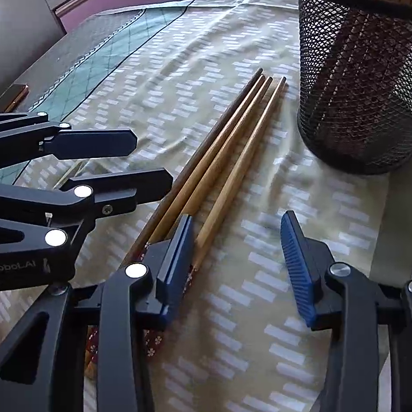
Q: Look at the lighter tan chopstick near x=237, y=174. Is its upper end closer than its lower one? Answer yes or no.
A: no
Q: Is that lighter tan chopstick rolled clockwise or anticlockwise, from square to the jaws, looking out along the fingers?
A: clockwise
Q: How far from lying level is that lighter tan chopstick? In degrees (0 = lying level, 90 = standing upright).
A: 0 deg
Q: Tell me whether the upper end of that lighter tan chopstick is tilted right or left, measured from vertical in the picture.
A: right
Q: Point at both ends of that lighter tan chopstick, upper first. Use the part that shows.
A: x=285, y=78 and x=189, y=269
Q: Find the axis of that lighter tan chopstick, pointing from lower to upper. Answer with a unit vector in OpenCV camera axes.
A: (0.45, -0.84, 0.32)
